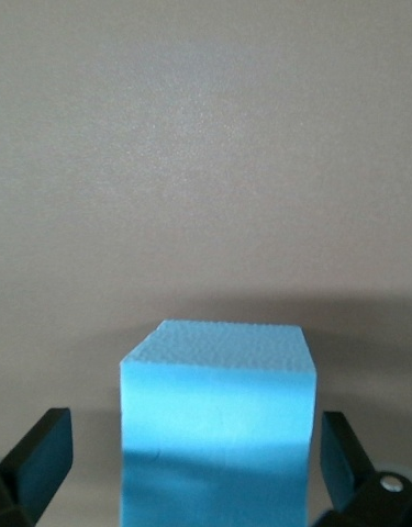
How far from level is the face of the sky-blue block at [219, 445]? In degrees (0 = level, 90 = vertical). 1 degree
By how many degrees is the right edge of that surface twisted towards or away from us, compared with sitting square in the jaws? 6 degrees towards
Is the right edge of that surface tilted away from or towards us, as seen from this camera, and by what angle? 8 degrees towards
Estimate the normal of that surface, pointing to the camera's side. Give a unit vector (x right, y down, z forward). [-0.15, 0.06, -0.99]
